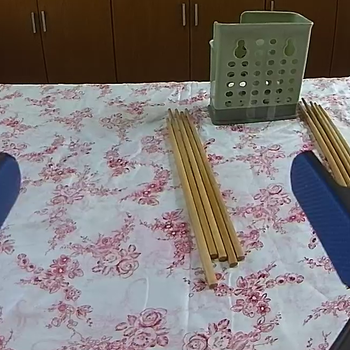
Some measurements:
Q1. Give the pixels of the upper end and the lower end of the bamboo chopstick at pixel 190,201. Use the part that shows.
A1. 167,113 and 212,288

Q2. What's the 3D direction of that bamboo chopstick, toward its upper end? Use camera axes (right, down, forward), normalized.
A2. (-0.14, -0.63, 0.76)

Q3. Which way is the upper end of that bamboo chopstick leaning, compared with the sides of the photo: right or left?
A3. Left

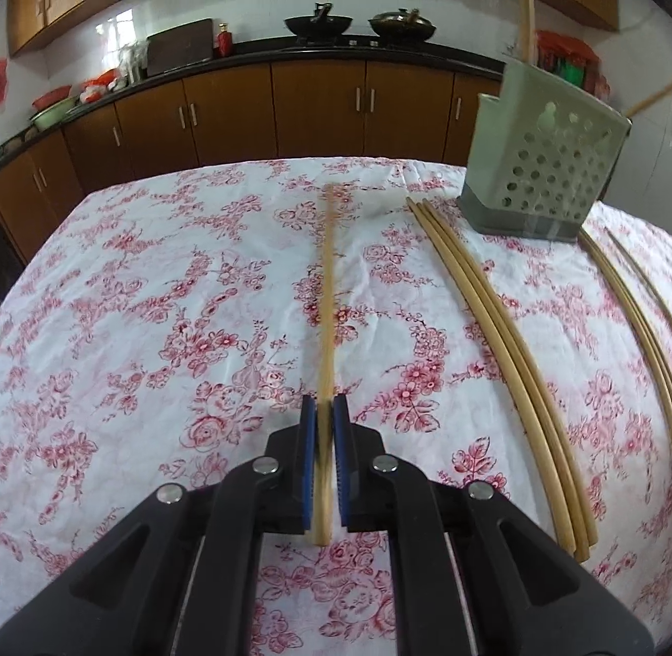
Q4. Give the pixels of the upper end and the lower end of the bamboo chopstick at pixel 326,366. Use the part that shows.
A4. 329,184 and 321,545

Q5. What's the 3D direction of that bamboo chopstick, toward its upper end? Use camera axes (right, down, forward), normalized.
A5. (0.00, -0.77, 0.64)

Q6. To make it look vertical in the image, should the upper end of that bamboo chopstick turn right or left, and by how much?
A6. Turn it left by 1 degree

